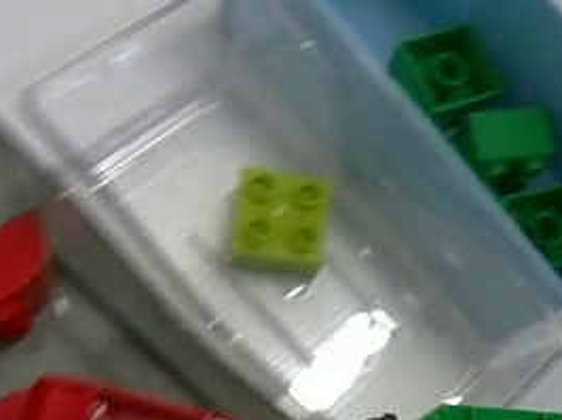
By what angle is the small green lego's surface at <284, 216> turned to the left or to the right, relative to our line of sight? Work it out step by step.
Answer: Normal (right, down, forward): x=0.11, y=-0.28, z=-0.96
Result: To the right by 6 degrees.
